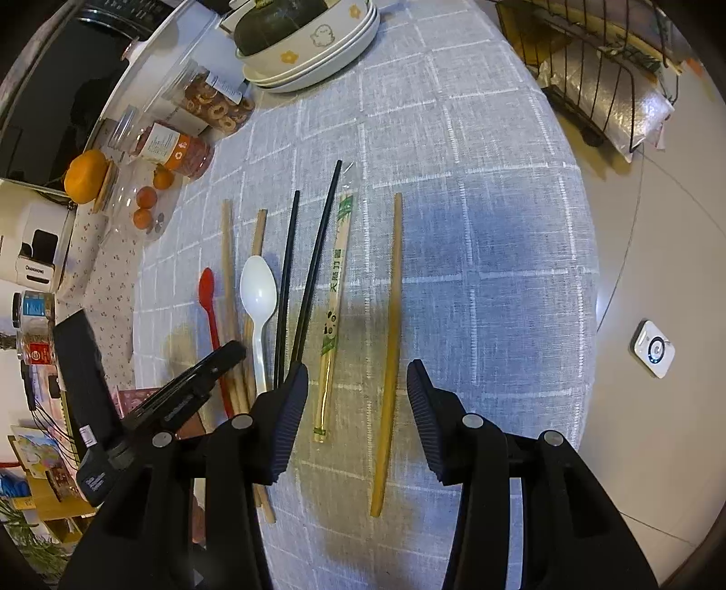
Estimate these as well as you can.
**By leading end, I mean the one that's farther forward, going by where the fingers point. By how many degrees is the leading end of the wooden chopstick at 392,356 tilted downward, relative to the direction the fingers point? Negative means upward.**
-71

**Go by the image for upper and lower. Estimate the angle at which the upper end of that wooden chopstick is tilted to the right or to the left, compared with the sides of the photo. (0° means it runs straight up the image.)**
4° right.

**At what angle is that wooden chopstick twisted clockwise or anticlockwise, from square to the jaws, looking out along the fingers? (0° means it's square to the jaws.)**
4° clockwise.

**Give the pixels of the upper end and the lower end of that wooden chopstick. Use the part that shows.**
398,192 and 376,516

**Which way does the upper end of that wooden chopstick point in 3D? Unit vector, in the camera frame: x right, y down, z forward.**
x=0.06, y=-0.99, z=0.10

